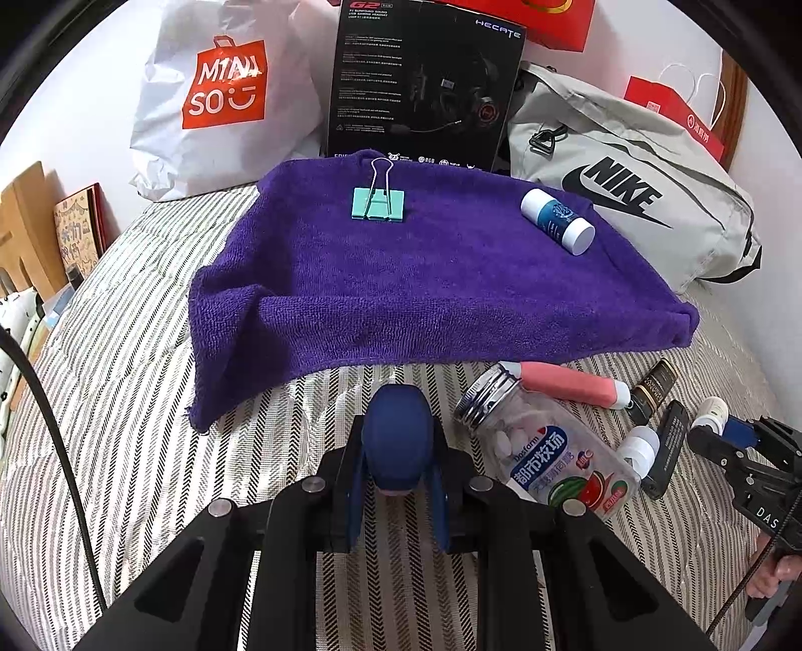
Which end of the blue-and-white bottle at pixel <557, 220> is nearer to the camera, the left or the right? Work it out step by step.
Ends: right <589, 246>; left <523, 197>
Axis, left to right (right, down, forward): [0.47, 0.69, -0.56]
Result: right
